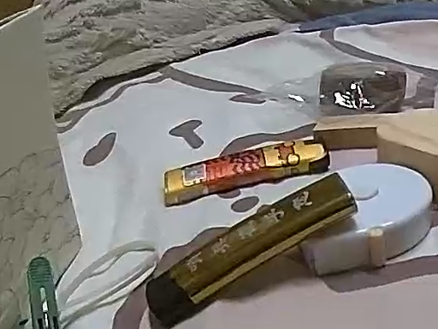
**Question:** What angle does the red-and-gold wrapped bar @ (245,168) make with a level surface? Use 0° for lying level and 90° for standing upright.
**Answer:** 5°.

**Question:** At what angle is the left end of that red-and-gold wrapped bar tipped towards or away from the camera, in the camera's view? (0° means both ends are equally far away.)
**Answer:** 4° towards the camera.

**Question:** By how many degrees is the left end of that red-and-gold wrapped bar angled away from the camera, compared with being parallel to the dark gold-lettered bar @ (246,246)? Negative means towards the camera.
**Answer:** -4

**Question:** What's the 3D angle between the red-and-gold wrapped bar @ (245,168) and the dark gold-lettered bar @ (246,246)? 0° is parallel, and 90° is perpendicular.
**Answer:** 18°.

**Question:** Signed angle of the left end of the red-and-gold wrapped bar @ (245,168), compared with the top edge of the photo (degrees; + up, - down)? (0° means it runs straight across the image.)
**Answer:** -14

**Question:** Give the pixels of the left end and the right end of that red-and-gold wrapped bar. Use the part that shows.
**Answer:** (163,192) and (328,151)

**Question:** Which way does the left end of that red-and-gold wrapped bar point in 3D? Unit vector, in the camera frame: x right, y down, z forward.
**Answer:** [-0.98, 0.19, -0.02]

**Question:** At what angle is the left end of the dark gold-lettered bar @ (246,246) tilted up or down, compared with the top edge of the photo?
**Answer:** 32° down.

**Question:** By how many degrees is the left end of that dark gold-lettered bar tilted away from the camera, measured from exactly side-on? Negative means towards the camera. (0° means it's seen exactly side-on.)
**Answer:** 4

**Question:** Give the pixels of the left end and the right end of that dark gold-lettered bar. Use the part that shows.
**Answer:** (148,315) and (350,187)

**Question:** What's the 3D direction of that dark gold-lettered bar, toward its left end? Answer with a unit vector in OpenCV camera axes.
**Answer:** [-0.87, 0.48, 0.04]

